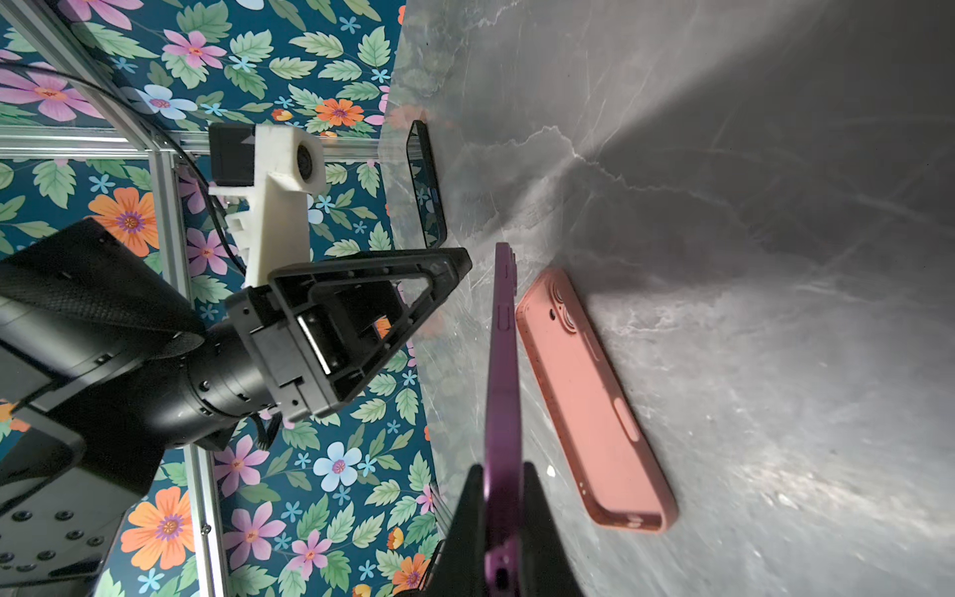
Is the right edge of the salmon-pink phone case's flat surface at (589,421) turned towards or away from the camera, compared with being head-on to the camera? towards
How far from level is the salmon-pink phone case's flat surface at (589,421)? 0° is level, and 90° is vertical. 0°
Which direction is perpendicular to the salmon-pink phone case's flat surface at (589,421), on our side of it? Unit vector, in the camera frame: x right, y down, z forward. x=-0.91, y=0.17, z=-0.39
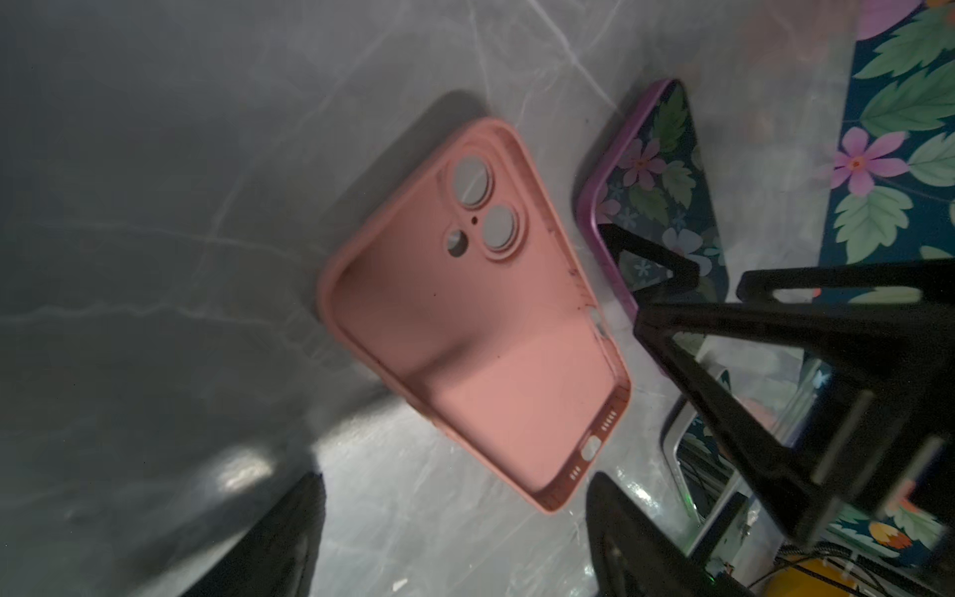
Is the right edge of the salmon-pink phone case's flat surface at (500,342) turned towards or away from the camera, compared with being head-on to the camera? away
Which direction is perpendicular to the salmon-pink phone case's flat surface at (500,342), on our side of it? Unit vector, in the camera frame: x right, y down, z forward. x=0.56, y=0.23, z=-0.80
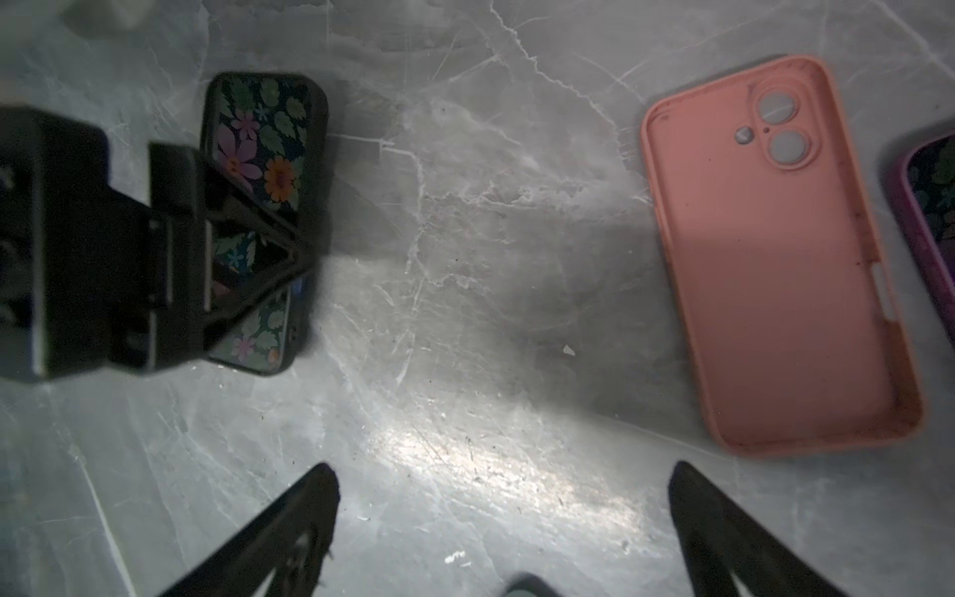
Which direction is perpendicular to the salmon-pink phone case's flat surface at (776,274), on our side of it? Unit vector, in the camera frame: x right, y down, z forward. x=-0.28, y=-0.04, z=-0.96
